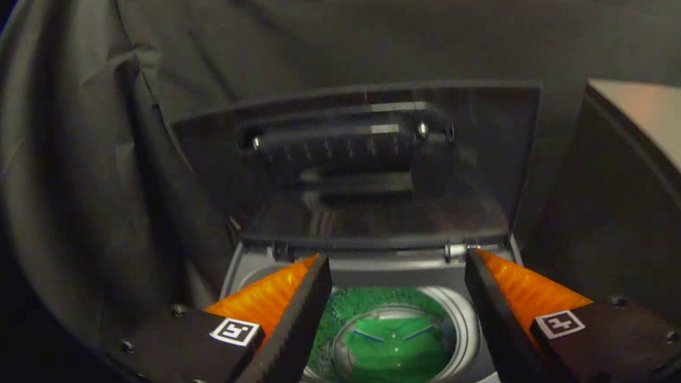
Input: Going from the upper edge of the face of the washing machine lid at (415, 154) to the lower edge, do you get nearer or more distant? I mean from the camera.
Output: more distant
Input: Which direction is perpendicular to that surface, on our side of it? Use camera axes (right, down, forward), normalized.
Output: (-0.18, 0.67, -0.72)
